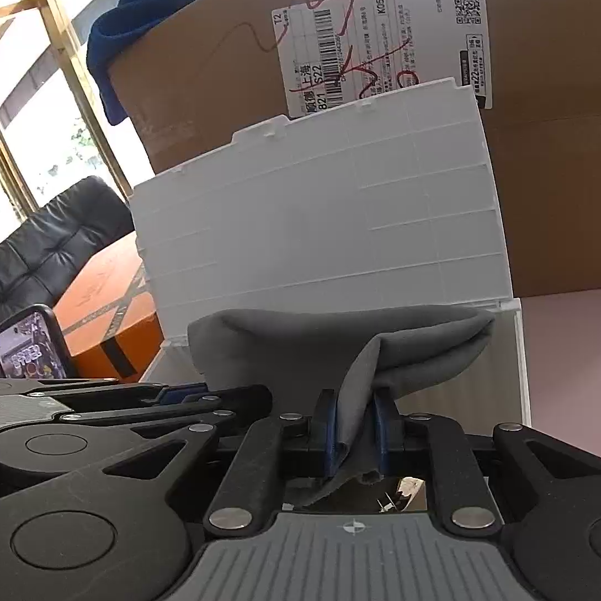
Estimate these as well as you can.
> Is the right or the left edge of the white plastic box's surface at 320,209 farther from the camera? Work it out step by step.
Normal (right, down, forward): x=-0.42, y=0.28, z=-0.86
Result: left
